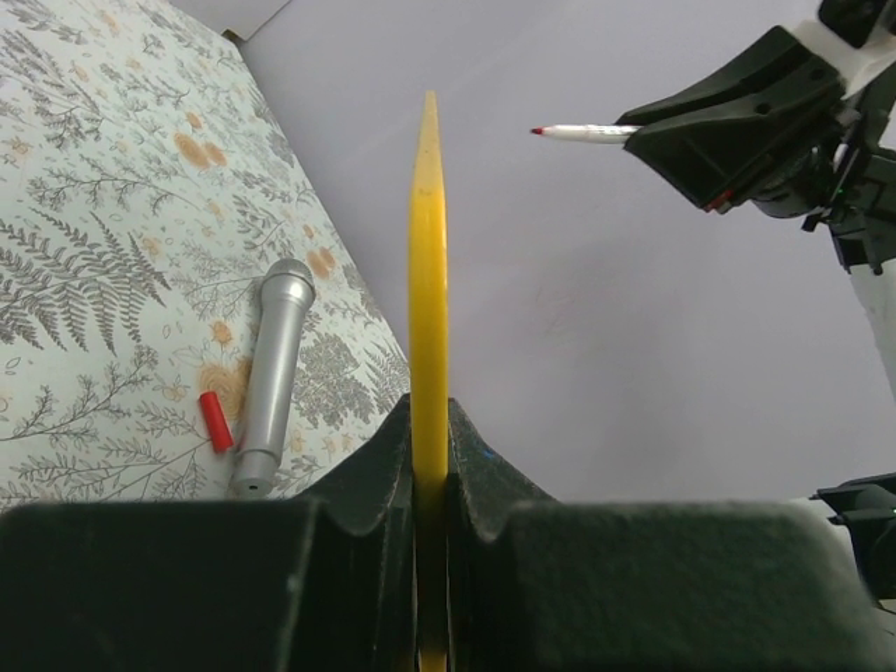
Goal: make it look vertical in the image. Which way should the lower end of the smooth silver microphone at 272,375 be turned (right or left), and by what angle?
turn it 10° right
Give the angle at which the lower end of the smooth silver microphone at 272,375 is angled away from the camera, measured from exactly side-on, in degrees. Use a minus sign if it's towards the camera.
-44
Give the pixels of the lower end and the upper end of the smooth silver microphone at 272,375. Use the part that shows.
252,497 and 292,259
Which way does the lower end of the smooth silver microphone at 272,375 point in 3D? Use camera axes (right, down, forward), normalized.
[0.10, 0.68, -0.72]
